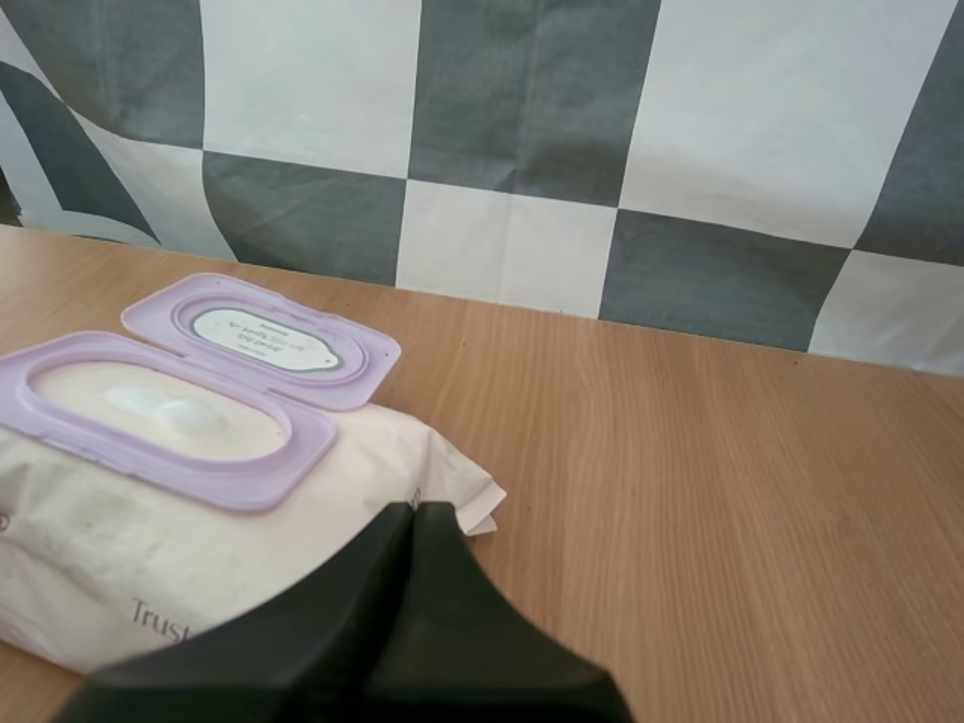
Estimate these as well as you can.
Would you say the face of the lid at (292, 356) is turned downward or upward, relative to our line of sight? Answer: Up
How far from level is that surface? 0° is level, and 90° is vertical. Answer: 10 degrees
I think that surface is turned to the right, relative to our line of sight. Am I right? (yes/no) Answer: Yes
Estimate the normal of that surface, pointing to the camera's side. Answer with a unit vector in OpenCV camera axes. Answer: x=0.26, y=-0.83, z=-0.50
